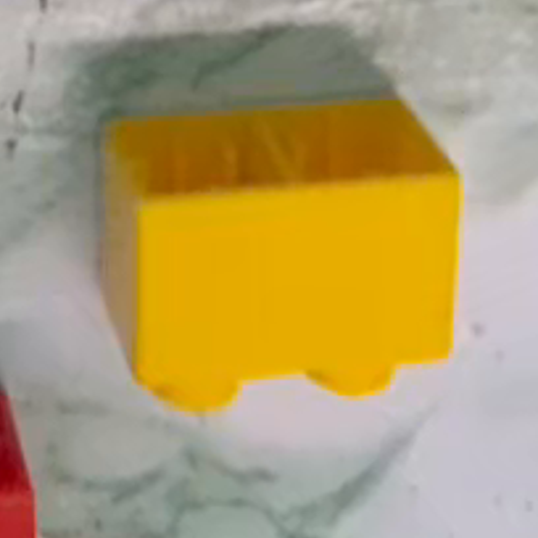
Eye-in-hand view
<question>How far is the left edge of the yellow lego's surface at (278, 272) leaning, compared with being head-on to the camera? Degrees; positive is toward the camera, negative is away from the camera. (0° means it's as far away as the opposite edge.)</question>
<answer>21</answer>
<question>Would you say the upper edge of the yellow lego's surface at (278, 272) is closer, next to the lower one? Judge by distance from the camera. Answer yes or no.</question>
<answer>yes</answer>
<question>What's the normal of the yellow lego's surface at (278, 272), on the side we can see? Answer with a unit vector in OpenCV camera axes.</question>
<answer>[0.30, 0.52, -0.80]</answer>
